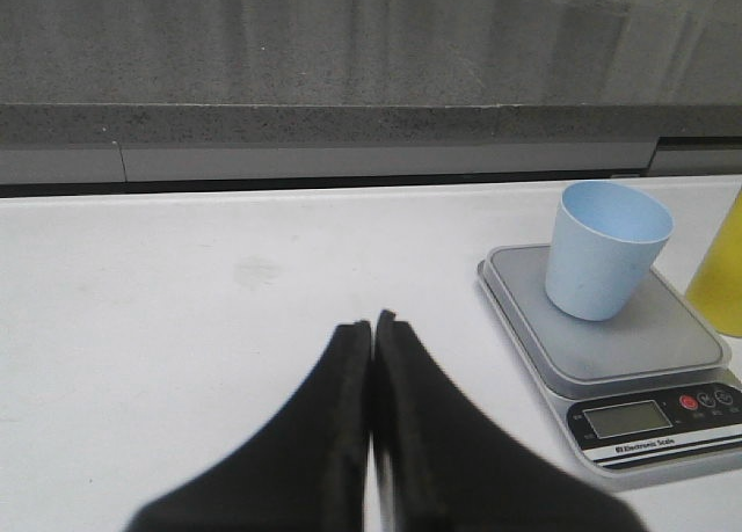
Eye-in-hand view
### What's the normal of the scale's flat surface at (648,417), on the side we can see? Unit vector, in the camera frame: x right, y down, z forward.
(0.09, -0.70, -0.70)

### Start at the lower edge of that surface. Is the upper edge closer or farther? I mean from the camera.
farther

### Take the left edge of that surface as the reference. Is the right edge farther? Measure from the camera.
yes

